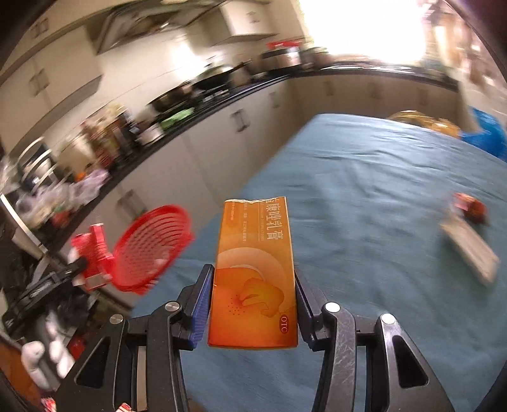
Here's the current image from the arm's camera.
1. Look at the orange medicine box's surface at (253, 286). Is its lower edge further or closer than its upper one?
closer
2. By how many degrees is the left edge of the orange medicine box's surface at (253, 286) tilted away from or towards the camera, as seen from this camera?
away by 8°
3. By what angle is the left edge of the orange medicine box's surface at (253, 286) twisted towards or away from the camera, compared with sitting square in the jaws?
away by 9°
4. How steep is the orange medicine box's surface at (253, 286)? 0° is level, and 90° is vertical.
12°
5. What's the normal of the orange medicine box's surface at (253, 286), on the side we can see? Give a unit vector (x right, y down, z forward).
[-0.13, -0.64, -0.75]
